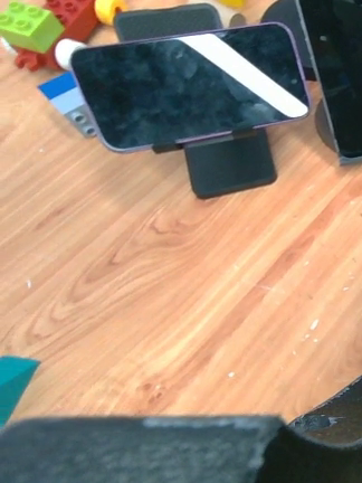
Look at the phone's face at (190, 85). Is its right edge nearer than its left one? yes
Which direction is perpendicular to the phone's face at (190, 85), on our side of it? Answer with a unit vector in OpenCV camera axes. [-0.22, 0.14, -0.97]
